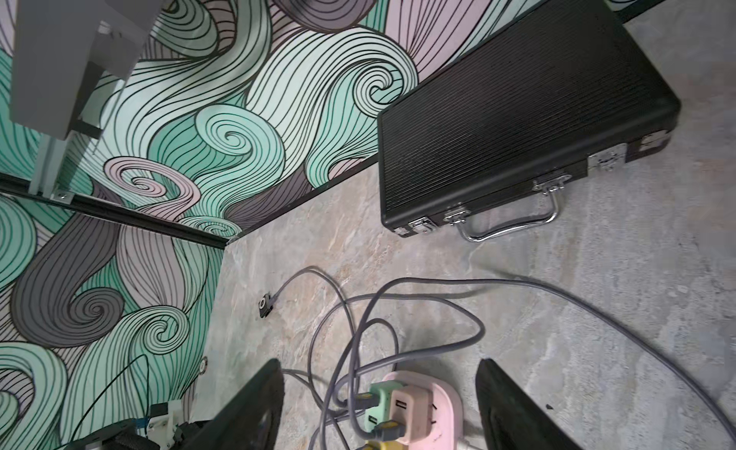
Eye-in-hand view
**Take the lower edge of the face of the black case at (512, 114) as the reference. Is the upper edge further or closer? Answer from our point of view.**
Further

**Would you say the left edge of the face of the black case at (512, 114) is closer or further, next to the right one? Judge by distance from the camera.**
Further

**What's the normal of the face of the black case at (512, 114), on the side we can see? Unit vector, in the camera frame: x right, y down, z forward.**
[-0.61, -0.35, -0.71]

